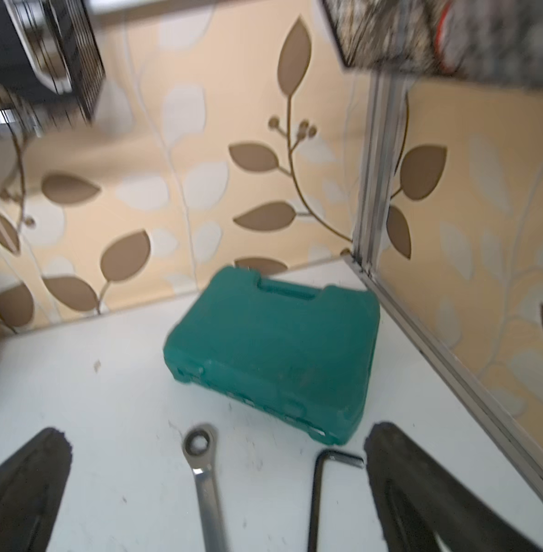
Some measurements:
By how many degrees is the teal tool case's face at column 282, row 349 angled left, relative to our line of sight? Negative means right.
1
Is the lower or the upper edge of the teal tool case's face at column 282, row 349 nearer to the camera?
lower
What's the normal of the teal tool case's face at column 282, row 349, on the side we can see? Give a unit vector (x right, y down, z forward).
[-0.05, -0.80, -0.60]
